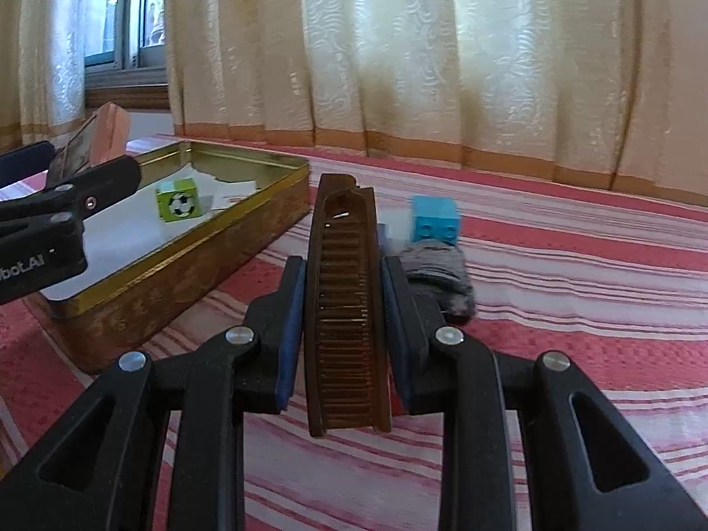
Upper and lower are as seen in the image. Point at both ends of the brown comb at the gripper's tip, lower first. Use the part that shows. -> column 345, row 437 and column 346, row 173
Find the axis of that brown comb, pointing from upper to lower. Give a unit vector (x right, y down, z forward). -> (0.01, 0.86, -0.51)
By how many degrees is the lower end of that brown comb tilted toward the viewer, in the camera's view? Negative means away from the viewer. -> 28
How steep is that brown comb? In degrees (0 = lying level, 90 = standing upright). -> 26 degrees
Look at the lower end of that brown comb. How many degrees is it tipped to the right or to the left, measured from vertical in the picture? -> 0 degrees
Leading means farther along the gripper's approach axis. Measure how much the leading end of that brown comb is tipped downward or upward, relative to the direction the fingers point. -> Upward by 30 degrees
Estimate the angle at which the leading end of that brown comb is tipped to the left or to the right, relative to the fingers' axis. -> To the right by 1 degree
